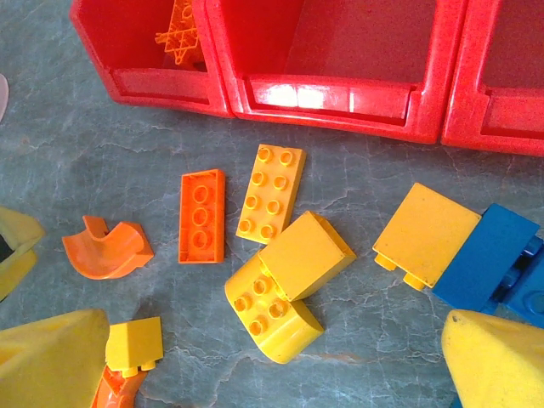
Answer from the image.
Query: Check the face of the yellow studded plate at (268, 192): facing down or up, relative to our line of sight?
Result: Up
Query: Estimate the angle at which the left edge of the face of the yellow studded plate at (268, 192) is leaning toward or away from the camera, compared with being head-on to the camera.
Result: 25 deg away
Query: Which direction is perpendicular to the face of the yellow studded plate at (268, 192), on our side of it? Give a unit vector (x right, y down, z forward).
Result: (-0.40, -0.16, -0.90)
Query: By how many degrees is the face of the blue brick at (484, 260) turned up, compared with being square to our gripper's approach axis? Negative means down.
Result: 37
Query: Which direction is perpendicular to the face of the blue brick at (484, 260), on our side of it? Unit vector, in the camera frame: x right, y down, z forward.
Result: (-0.43, -0.17, -0.89)
